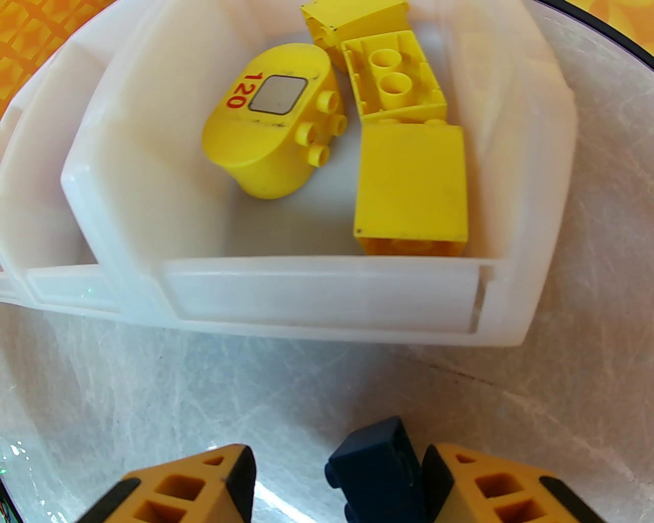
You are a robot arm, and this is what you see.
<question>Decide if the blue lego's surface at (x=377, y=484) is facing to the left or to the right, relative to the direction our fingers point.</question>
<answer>to the left</answer>
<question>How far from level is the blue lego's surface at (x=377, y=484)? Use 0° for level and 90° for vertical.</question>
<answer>5 degrees</answer>
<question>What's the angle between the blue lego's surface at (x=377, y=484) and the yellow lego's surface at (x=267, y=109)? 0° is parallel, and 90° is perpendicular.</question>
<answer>3 degrees</answer>
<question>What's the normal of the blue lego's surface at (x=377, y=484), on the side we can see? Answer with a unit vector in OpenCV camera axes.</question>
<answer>[-0.21, -0.15, -0.97]</answer>
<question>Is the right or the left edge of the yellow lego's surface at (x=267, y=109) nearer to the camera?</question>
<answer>the right edge</answer>
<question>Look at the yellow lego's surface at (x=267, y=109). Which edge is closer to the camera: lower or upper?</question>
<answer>the lower edge</answer>
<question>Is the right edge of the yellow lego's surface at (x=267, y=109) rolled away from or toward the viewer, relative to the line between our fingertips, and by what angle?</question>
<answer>toward the viewer by 10 degrees</answer>
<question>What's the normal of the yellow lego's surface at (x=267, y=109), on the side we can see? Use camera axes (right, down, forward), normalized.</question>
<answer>[-0.19, -0.21, -0.96]</answer>
